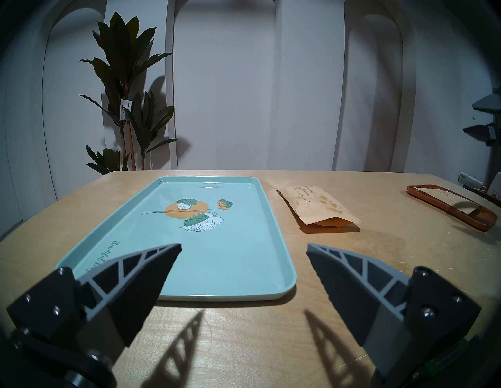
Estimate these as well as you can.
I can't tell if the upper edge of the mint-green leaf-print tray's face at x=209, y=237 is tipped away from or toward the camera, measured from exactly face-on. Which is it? away
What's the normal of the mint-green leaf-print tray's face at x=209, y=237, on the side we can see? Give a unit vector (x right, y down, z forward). [0.03, -0.93, -0.37]
